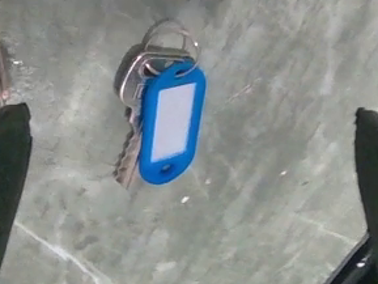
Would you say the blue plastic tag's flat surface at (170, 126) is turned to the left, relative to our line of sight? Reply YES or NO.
NO
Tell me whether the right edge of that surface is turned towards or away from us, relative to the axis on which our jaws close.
away from us
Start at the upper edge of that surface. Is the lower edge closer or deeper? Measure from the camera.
deeper
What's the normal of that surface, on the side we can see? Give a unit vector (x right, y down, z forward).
x=0.48, y=0.57, z=-0.67
